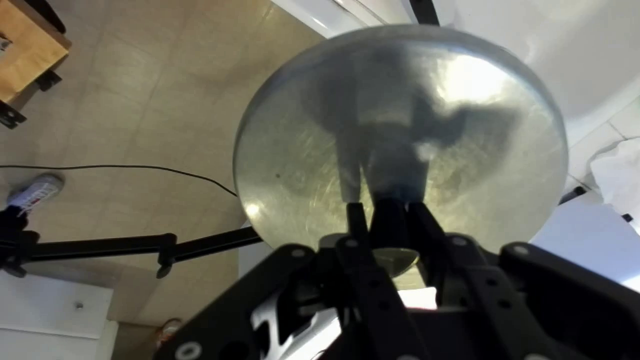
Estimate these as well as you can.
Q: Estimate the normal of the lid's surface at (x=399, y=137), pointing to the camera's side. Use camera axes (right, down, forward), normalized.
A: x=-0.09, y=0.57, z=-0.82
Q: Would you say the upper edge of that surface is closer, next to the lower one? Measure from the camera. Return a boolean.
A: True
